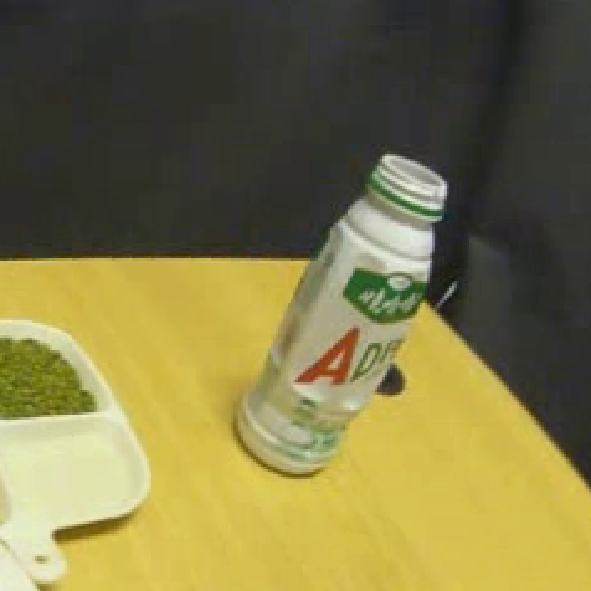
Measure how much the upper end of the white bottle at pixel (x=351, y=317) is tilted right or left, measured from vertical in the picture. right by 27°
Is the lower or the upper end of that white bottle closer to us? upper
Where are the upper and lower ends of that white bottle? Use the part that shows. (x=420, y=164) and (x=266, y=466)
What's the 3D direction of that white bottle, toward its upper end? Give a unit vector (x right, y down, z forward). (0.39, -0.85, -0.36)
